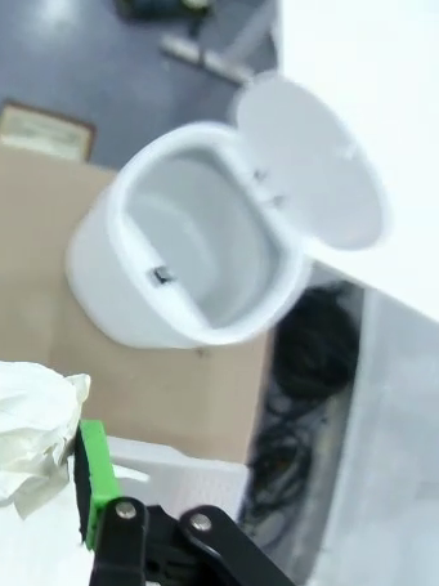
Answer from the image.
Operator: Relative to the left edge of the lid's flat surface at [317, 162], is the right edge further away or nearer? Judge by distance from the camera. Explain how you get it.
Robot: Normal (right, down, forward): (-0.76, 0.60, -0.26)
Result: nearer
